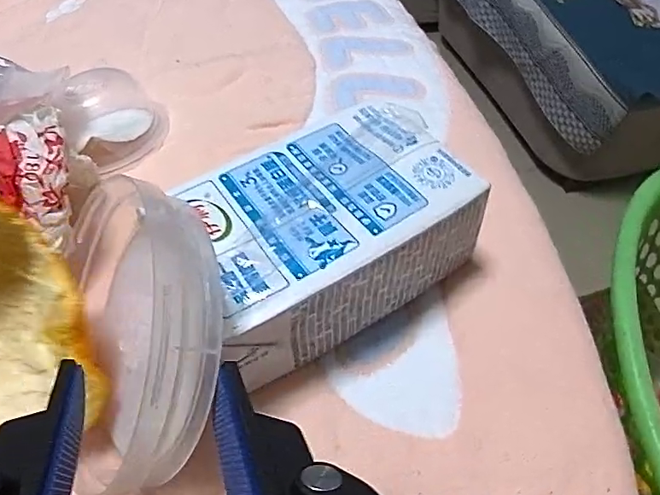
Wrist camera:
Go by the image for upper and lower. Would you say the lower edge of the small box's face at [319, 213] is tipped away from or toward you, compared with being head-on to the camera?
toward
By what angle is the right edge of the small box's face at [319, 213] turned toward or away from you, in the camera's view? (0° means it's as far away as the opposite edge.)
toward by 2 deg
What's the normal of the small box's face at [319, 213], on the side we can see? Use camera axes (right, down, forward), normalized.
(0.00, -0.63, -0.77)
